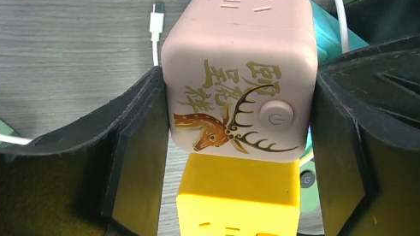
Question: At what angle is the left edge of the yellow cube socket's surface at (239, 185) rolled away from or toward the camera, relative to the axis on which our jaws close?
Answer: 0 degrees.

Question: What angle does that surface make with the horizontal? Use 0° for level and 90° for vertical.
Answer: 57 degrees.

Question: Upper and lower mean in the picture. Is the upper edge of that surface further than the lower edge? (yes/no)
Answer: Yes.

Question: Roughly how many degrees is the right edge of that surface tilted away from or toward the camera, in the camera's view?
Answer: 0 degrees.

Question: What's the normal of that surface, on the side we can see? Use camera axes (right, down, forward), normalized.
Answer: (-0.07, -0.55, -0.83)

